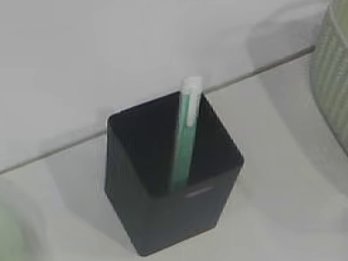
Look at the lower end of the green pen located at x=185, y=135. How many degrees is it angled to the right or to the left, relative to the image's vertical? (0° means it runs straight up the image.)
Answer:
Left by 7°
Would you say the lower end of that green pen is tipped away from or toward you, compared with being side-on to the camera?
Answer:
Toward
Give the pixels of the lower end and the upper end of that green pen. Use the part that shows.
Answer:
x=178, y=191 and x=193, y=76
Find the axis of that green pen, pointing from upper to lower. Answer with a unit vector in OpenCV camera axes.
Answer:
[-0.11, 0.84, -0.53]
